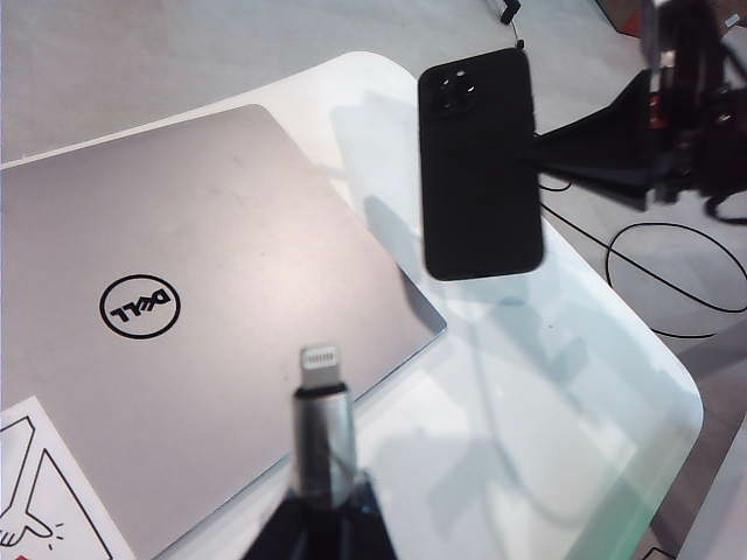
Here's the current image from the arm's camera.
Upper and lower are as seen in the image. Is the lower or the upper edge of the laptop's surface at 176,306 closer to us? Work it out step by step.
Normal (right, down, forward): x=0.37, y=-0.51, z=-0.78
Result: lower
